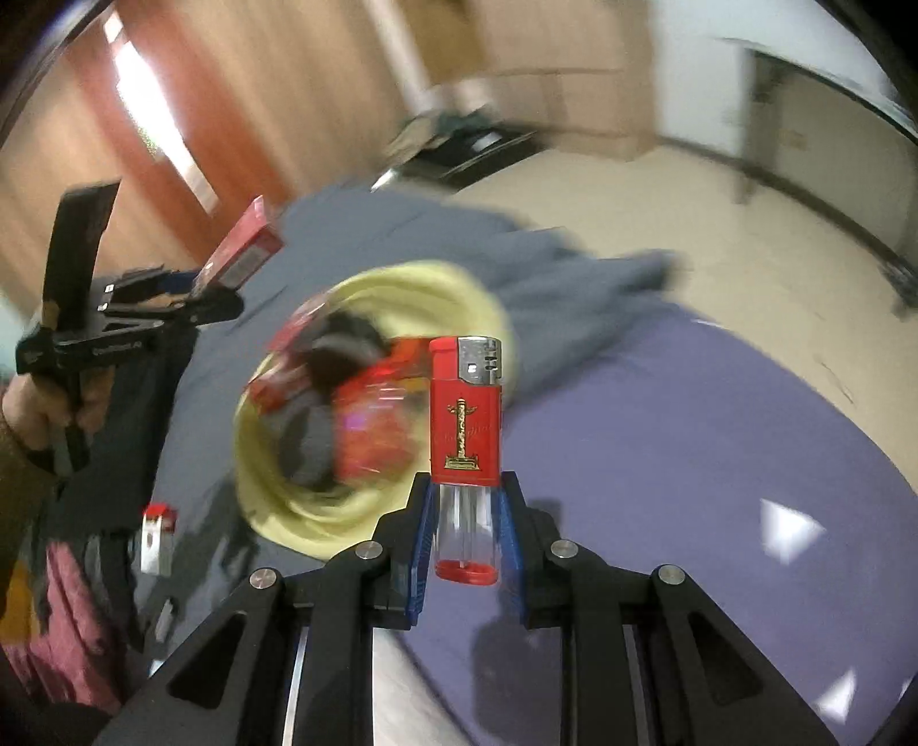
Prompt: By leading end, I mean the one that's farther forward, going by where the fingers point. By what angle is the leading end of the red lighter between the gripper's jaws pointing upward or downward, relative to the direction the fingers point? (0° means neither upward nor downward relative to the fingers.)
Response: Upward by 65 deg.

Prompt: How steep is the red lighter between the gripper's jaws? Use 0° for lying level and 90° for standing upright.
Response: 18 deg.

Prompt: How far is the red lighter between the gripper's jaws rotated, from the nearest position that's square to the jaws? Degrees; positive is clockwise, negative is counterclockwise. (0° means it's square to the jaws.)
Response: -1

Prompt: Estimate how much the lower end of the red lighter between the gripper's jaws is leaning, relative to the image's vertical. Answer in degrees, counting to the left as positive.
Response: -1

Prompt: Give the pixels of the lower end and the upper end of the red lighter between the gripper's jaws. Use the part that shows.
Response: x=467, y=585 and x=463, y=336

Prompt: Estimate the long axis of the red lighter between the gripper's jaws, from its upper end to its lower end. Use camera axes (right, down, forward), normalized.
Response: [0.01, 0.97, -0.23]

